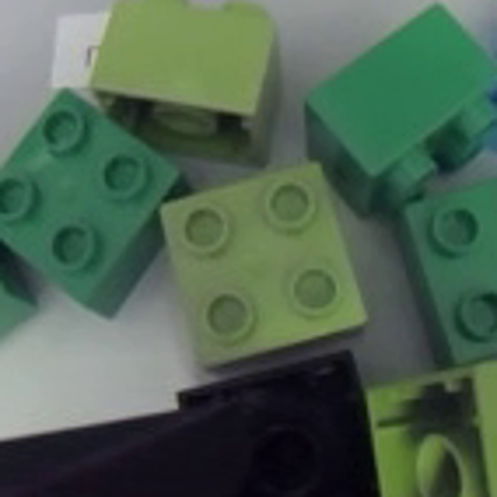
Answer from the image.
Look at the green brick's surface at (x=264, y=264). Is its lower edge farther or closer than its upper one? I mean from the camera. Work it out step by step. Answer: Normal (right, down, forward): (-0.10, -0.21, -0.97)
Result: Closer.
